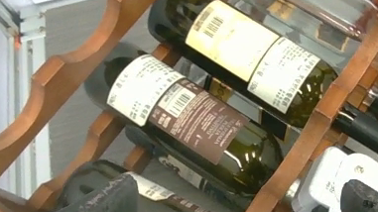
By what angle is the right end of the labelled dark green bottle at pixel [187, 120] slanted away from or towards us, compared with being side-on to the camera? towards us by 16°
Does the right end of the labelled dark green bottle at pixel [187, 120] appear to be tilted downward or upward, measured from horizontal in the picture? downward
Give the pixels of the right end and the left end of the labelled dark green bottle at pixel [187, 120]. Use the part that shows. [269, 178] and [102, 58]
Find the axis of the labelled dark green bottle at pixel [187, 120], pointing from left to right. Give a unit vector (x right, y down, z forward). [0.78, 0.56, -0.28]
